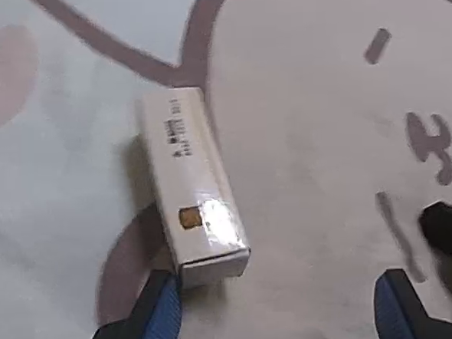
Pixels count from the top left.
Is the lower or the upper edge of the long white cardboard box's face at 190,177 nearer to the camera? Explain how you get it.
Normal (right, down, forward): x=0.06, y=-0.56, z=-0.83
Result: The lower edge
